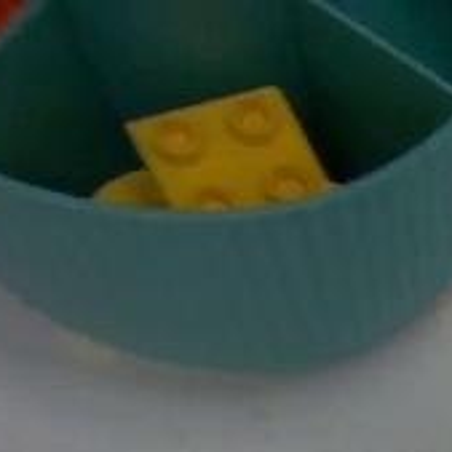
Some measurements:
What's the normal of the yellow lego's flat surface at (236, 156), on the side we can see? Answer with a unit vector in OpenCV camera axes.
[-0.21, -0.51, -0.83]
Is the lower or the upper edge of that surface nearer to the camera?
The lower edge.
